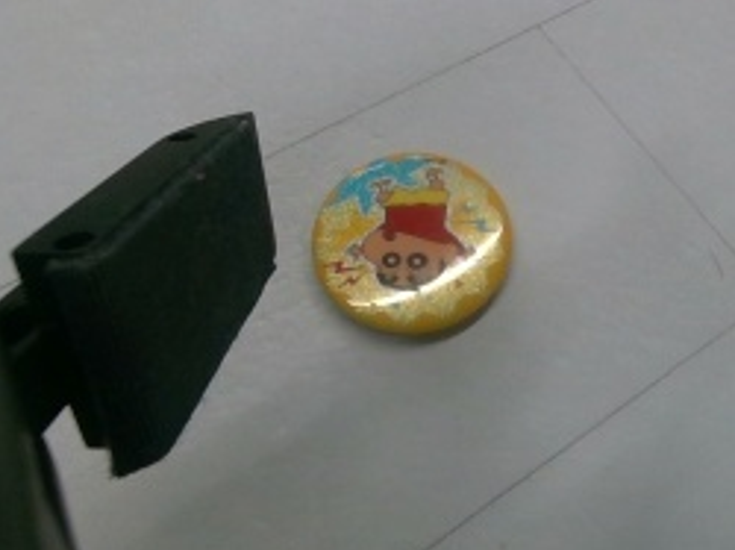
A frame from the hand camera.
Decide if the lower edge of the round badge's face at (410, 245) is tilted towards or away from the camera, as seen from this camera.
Towards the camera.
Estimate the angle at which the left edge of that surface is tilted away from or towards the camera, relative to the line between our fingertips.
Towards the camera by 4°.
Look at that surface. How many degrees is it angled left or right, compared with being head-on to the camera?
Left by 4°.
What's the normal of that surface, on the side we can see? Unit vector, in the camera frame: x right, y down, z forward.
x=-0.12, y=-0.36, z=-0.92
